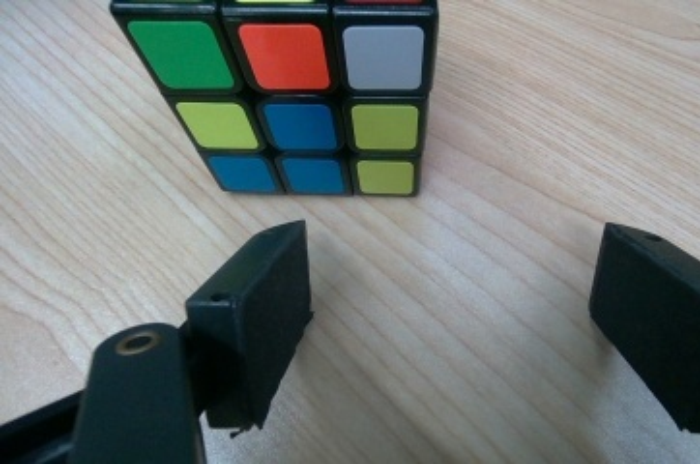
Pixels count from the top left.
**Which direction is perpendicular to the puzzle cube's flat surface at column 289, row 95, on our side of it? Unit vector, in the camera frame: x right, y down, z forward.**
(-0.07, 0.86, -0.50)

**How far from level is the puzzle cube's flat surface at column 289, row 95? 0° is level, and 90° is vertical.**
89°

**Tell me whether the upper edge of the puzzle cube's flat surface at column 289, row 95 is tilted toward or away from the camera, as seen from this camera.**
toward

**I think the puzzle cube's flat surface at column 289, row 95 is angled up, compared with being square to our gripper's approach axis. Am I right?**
no

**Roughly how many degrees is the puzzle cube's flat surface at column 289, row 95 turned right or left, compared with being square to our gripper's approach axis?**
0°

